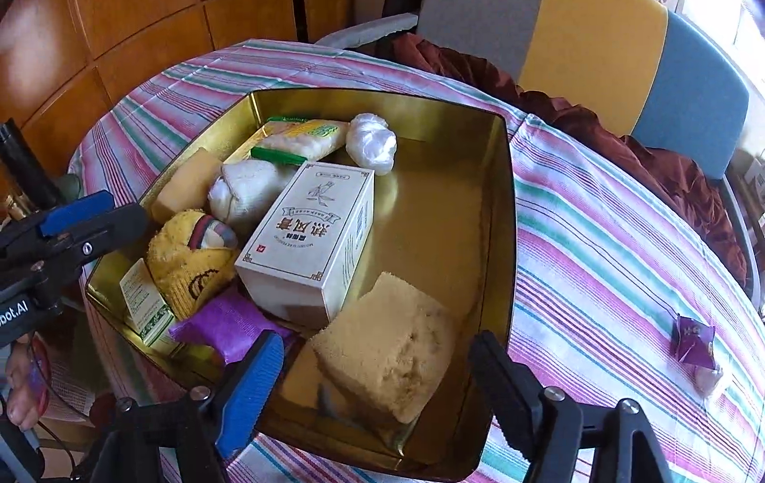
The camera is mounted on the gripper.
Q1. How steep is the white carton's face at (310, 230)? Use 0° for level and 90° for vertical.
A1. 5°

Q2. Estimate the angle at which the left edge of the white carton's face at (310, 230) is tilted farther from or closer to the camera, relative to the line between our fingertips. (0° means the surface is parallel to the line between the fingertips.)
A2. 1° closer

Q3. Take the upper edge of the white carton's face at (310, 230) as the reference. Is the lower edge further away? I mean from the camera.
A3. nope

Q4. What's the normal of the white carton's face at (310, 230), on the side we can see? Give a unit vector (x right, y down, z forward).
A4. (0.04, -0.65, -0.76)

